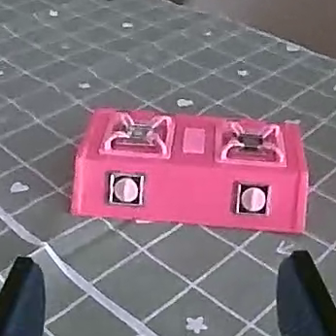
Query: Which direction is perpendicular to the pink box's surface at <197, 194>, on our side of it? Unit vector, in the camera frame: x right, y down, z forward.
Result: [-0.06, 0.10, -0.99]
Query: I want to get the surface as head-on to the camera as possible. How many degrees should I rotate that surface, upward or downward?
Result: turn it up by 8°
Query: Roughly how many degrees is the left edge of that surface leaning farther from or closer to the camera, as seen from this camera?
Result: farther by 1°
